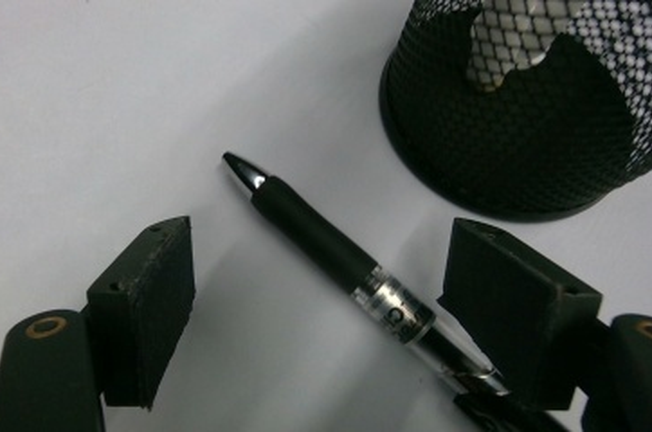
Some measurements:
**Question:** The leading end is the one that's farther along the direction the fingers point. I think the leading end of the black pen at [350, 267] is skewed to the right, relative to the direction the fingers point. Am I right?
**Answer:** no

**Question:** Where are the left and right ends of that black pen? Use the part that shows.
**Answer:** [227, 152] and [496, 404]

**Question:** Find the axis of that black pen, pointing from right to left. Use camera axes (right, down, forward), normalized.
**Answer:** x=-0.73, y=-0.67, z=0.13

